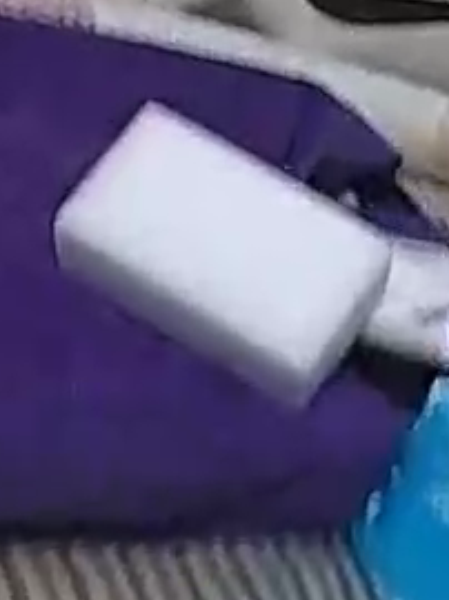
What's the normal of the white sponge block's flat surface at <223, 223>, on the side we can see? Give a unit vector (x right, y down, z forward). (0.11, -0.55, -0.82)
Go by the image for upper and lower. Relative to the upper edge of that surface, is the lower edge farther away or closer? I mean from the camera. Closer.
